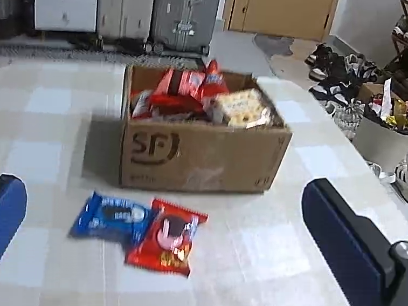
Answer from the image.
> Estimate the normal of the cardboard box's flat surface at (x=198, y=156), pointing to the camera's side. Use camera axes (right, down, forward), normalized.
(0.15, 0.65, -0.75)
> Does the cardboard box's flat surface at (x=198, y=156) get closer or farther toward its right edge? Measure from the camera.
Farther.
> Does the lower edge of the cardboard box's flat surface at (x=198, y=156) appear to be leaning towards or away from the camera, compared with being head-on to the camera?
Away.
